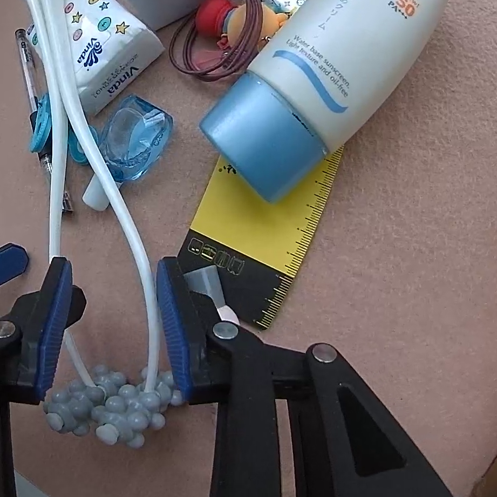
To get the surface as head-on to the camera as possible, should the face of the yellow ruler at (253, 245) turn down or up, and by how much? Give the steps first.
Normal (right, down, forward): x=-0.16, y=0.00, z=-0.99
Result: Turn it 1 degree down
